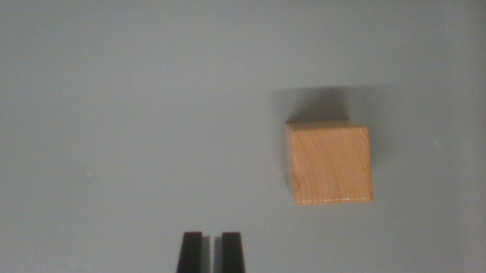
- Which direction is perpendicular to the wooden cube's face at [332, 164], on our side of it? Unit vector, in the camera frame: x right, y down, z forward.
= [0.03, 0.13, -0.99]
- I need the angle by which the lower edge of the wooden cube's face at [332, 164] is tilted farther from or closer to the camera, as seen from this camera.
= Farther by 11 degrees.
